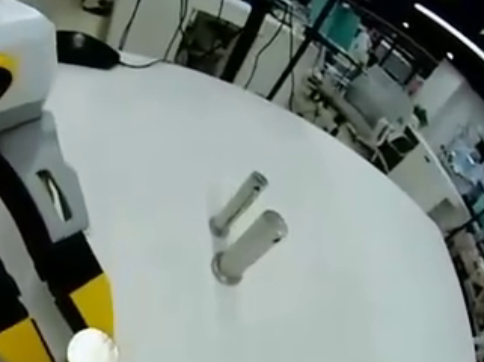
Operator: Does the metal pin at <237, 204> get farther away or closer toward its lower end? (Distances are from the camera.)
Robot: Farther away
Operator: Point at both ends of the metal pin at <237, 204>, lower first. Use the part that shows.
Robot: <211, 232> and <263, 176>
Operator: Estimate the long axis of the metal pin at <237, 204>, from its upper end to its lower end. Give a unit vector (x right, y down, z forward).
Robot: (-0.55, 0.63, 0.55)
